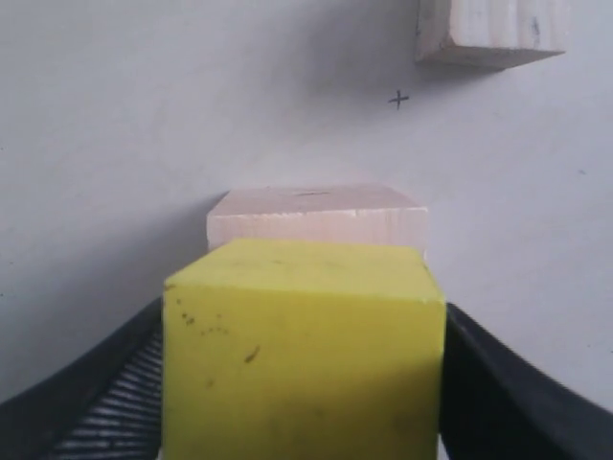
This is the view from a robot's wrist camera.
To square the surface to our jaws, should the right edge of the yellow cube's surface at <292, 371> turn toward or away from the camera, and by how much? turn it away from the camera by 4 degrees
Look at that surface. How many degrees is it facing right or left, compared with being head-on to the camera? left by 5 degrees
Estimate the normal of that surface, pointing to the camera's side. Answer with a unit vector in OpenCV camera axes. x=-0.06, y=0.06, z=-1.00
